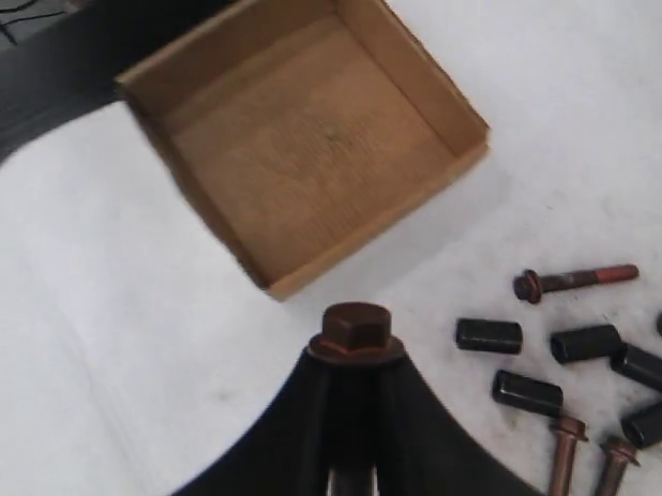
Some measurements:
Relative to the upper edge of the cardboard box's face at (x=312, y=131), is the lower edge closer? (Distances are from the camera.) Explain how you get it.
Normal (right, down, forward): [-0.01, -0.22, -0.98]
Result: Yes
